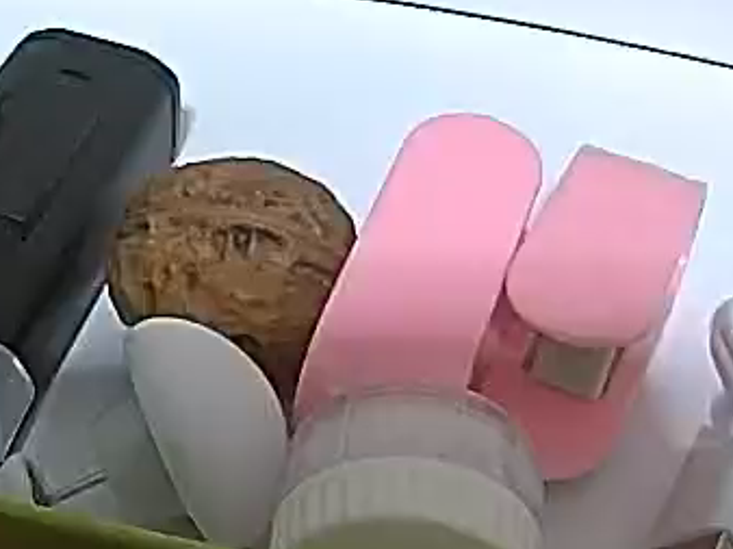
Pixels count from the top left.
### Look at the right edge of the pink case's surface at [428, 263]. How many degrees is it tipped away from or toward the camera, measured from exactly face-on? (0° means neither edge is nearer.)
5° away from the camera.

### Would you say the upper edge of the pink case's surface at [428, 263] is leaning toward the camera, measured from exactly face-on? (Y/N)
N

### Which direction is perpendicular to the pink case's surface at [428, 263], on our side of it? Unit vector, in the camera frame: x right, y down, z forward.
x=0.04, y=-0.65, z=-0.76

